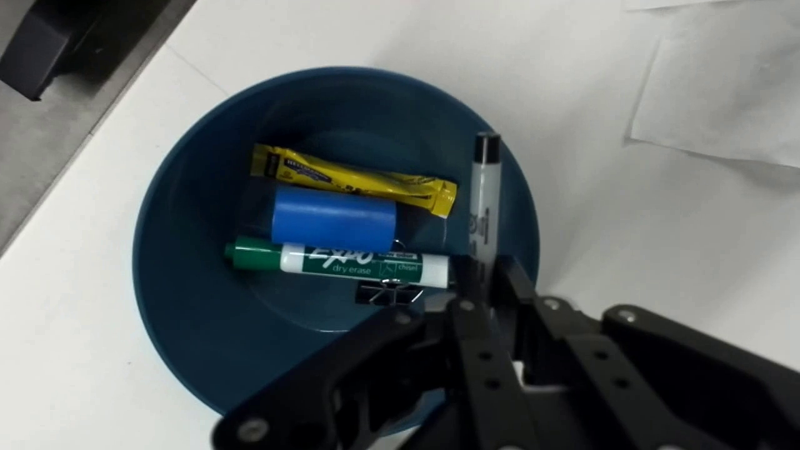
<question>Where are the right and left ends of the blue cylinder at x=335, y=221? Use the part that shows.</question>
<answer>x=395, y=228 and x=272, y=214</answer>
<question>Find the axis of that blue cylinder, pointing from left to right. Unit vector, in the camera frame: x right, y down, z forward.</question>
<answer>[0.97, 0.11, 0.20]</answer>
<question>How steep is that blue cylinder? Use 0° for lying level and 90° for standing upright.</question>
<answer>0 degrees</answer>
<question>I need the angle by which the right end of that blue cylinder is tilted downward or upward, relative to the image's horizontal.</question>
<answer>Downward by 6 degrees</answer>
